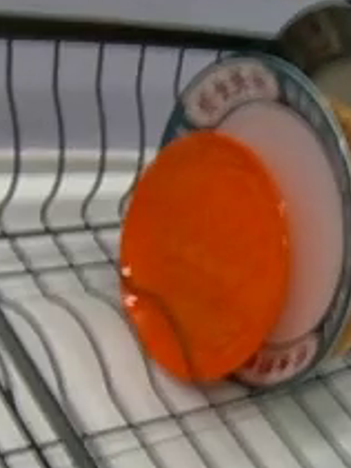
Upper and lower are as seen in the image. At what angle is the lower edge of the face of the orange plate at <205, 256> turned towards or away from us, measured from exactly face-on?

Towards by 6 degrees.

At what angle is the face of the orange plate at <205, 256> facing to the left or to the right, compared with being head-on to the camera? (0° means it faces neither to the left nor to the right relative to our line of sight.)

Left by 50 degrees.

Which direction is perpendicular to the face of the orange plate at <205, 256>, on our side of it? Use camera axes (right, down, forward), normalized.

[-0.78, -0.08, -0.62]

